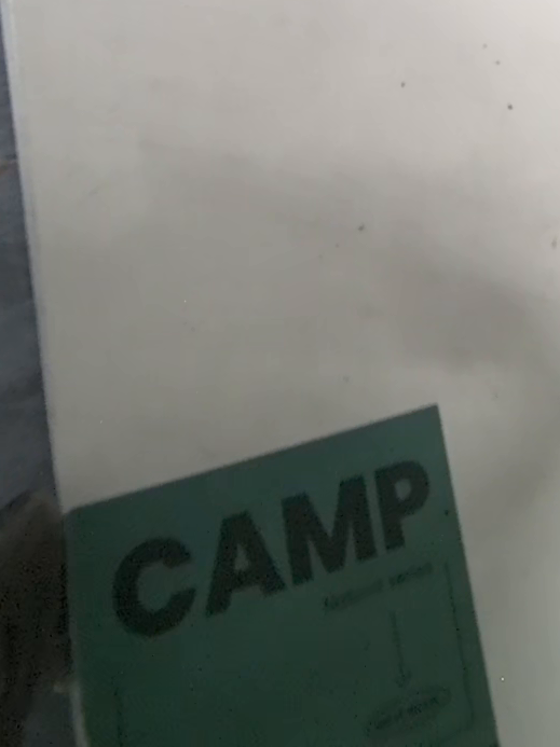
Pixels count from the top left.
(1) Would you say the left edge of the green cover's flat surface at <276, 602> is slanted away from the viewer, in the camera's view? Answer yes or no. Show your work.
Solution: Normal (right, down, forward): (0.14, 0.04, -0.99)
Result: No.
